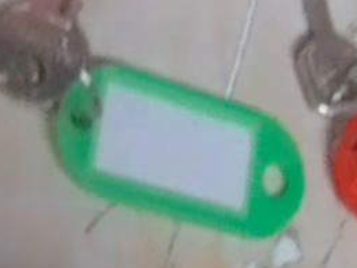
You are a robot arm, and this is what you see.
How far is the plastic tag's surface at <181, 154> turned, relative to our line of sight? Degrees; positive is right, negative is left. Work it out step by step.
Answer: Normal (right, down, forward): (0.43, -0.20, -0.88)
Result: 26
